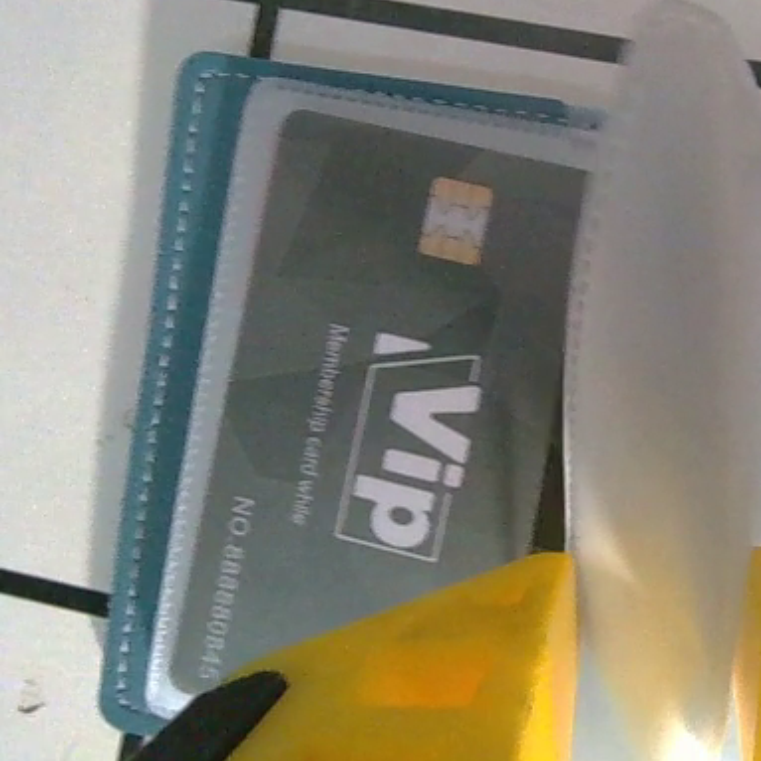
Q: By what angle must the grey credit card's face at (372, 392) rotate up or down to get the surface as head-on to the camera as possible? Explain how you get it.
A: Normal (right, down, forward): (-0.40, 0.11, -0.91)
Result: Turn it 8° up
